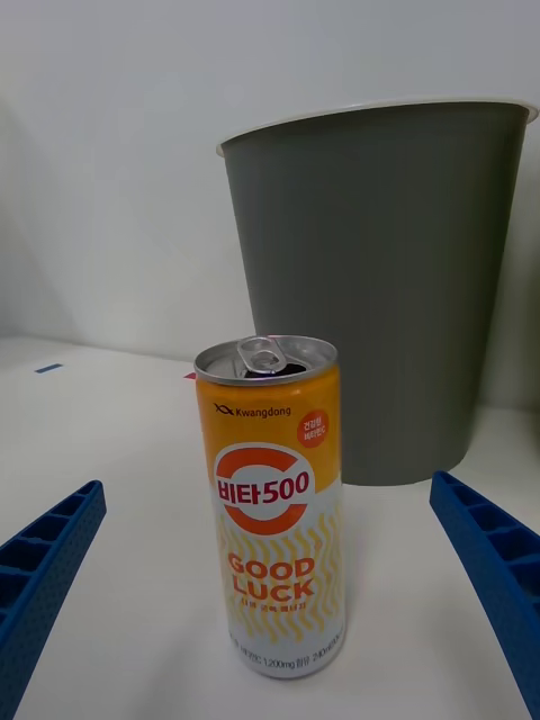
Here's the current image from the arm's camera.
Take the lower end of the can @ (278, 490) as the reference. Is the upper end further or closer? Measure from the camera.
closer
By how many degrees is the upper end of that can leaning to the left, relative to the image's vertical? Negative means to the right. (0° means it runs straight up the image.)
3
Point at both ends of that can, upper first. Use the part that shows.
(269, 335) and (288, 677)
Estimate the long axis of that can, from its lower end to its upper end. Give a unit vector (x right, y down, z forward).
(-0.05, -0.96, -0.28)
